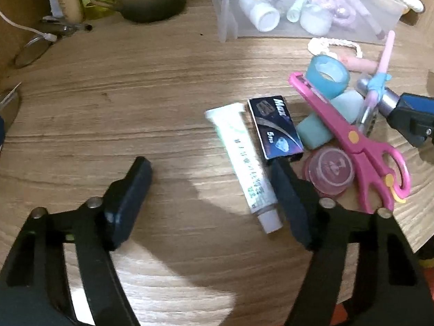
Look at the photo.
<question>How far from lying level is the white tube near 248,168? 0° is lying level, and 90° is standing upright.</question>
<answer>5 degrees.</answer>
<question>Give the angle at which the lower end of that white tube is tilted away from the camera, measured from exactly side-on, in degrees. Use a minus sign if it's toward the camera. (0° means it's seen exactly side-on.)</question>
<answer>-13</answer>
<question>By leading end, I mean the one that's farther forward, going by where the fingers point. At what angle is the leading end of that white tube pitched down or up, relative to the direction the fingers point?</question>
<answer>Up by 41 degrees.</answer>
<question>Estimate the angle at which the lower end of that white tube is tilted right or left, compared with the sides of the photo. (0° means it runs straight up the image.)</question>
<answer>Right by 22 degrees.</answer>
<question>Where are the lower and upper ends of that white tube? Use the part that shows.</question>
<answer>273,231 and 221,104</answer>
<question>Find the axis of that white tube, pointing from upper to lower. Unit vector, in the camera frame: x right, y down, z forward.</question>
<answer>x=0.32, y=0.90, z=-0.28</answer>
